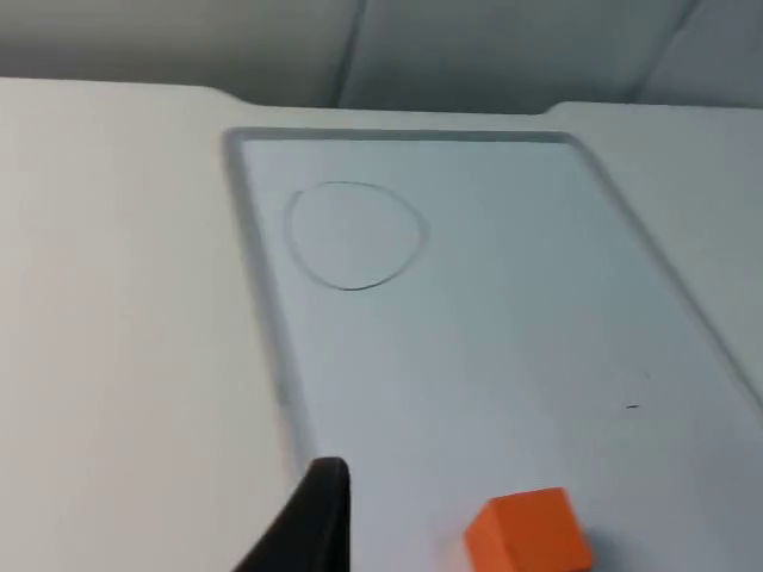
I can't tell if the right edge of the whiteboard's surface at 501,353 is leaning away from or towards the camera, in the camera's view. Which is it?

Away.

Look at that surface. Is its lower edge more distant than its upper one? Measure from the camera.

No.

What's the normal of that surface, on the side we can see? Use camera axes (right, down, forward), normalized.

x=0.23, y=-0.67, z=-0.70

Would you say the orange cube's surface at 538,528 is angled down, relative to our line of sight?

No.

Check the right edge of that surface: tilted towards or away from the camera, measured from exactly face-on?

Away.

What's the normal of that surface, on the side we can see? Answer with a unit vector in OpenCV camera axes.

x=0.20, y=-0.68, z=-0.70

